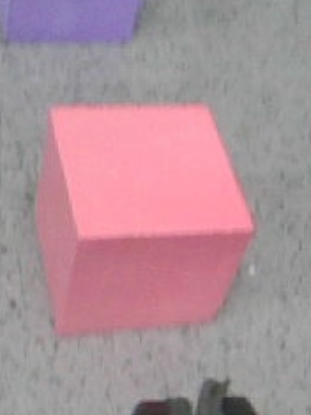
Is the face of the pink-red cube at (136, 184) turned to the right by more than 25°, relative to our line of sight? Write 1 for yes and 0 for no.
0
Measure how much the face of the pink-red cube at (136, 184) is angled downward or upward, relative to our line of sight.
Upward by 43°.
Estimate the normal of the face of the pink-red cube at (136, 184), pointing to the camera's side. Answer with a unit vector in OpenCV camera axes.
(0.18, -0.65, -0.74)
